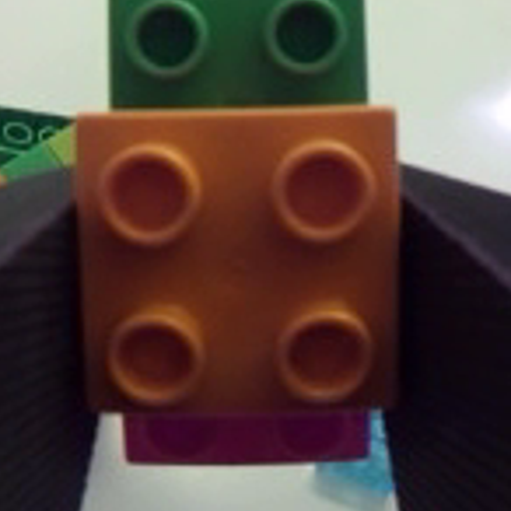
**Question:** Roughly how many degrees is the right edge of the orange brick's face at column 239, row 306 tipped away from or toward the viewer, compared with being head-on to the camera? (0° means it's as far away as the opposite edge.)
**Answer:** Toward by 5 degrees

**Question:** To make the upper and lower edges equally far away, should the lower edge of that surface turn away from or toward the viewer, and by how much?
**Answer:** Turn it toward the viewer by 20 degrees

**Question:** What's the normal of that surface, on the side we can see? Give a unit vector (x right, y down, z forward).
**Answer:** [-0.06, 0.29, -0.96]

